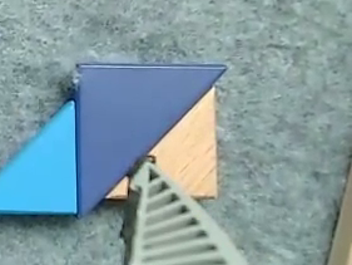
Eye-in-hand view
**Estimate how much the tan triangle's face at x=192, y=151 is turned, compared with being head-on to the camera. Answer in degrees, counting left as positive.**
-25

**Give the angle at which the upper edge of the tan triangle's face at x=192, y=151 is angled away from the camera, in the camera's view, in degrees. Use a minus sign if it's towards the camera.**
0

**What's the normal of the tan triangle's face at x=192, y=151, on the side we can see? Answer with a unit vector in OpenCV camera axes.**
[0.40, -0.03, -0.92]

